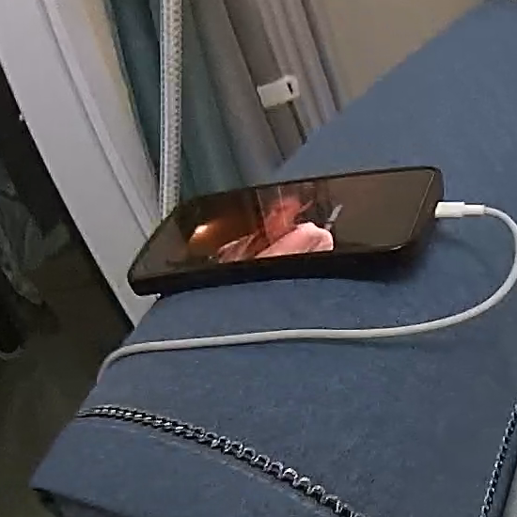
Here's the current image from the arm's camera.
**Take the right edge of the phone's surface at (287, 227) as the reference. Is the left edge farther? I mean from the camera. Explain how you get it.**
Normal (right, down, forward): x=-0.34, y=-0.78, z=-0.52
Result: yes

